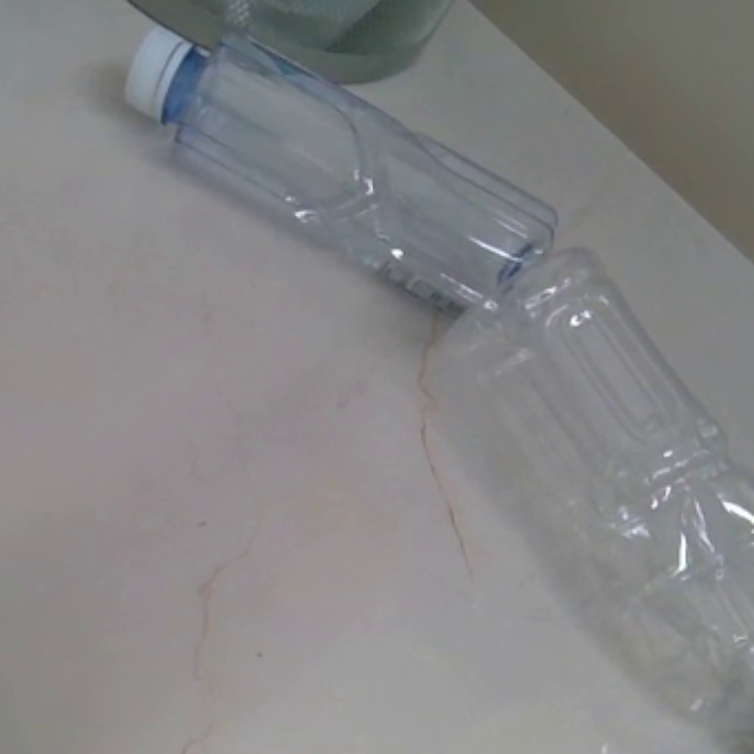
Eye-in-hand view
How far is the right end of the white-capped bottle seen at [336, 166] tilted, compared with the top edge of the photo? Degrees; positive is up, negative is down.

-30

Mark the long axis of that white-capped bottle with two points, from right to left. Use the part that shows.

[529, 277] and [137, 54]

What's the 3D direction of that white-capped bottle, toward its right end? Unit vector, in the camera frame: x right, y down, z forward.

x=0.86, y=0.50, z=0.09

